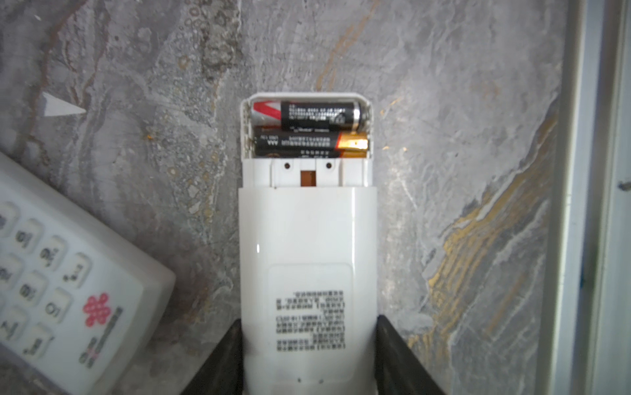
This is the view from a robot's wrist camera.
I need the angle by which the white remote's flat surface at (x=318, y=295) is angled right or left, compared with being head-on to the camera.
Right by 4°.
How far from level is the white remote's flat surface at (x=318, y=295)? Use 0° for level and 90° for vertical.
2°.
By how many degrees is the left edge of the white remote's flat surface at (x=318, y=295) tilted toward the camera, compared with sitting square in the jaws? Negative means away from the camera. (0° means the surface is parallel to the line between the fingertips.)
1
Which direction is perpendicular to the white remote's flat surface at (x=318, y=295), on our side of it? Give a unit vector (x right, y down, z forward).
x=0.05, y=0.00, z=-1.00
